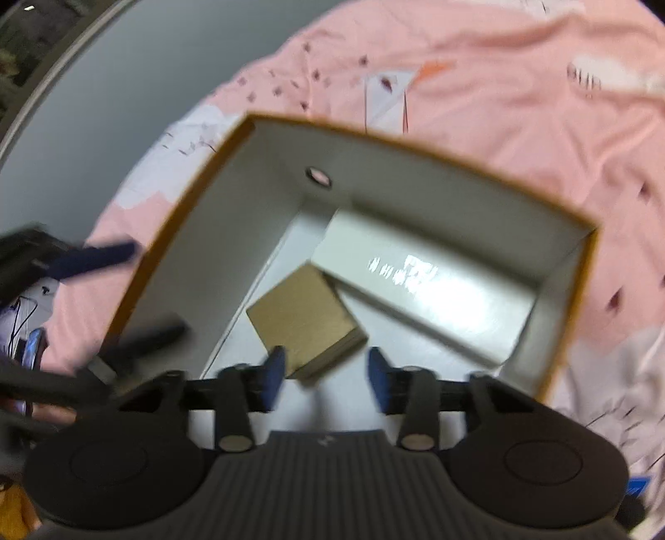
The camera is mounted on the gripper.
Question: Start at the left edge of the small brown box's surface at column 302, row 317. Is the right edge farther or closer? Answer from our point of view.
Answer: Closer.

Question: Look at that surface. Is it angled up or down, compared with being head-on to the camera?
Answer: Up.

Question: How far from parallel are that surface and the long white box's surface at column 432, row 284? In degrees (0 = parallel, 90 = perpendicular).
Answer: 5 degrees.

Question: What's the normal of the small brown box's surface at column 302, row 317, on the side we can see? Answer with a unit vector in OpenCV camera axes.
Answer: [-0.27, -0.40, -0.88]

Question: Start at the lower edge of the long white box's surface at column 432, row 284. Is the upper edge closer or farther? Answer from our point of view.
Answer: Farther.

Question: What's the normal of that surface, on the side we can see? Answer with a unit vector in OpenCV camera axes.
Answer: [-0.32, -0.33, -0.89]

